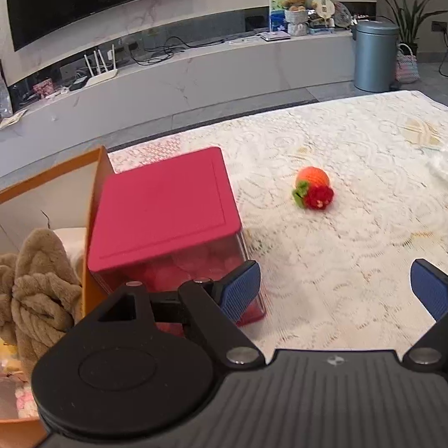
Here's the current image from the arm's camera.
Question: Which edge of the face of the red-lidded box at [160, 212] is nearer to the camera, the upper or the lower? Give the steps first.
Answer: Normal (right, down, forward): [-0.20, -0.69, -0.70]
Result: lower

